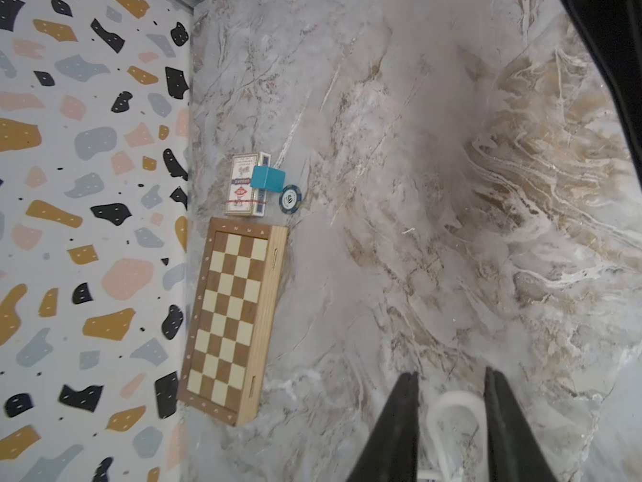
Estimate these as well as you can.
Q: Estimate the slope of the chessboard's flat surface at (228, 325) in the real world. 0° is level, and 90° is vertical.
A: 1°
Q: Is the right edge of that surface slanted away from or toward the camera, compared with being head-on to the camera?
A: toward
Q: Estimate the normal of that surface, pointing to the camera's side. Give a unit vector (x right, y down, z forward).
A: (-0.65, -0.07, -0.75)
